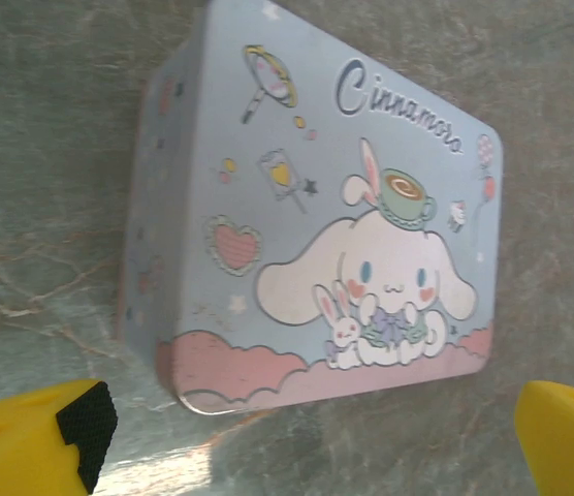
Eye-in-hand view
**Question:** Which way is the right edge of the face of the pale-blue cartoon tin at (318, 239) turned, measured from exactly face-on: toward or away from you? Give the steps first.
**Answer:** Normal (right, down, forward): [0.58, 0.01, -0.82]
Result: away

